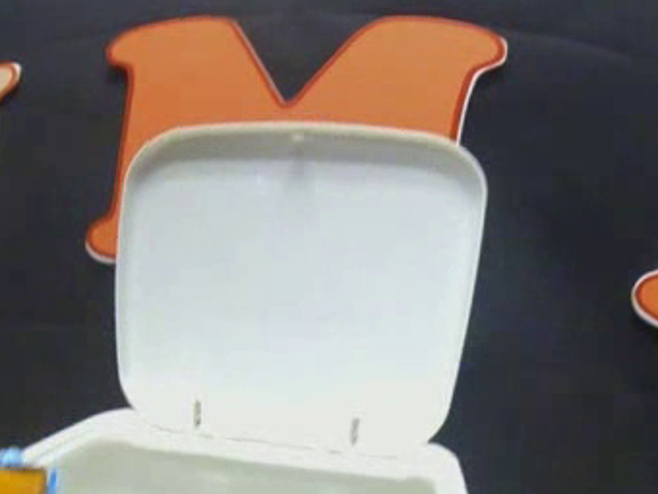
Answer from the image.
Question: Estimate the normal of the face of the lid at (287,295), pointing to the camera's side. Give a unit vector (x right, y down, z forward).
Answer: [-0.11, 0.07, -0.99]

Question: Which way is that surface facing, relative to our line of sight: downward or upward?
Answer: down

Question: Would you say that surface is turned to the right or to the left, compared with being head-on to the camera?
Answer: left

